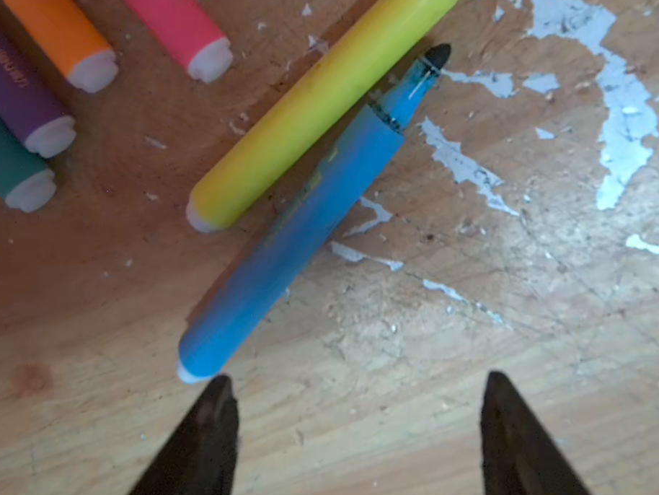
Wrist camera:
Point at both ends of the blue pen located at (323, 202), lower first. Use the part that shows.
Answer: (184, 381) and (446, 43)
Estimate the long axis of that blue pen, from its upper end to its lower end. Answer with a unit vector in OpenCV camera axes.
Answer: (-0.61, 0.70, 0.37)
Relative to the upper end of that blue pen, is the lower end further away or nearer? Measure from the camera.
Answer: further away
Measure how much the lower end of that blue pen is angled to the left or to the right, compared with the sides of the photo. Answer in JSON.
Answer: {"direction": "left", "degrees": 38}
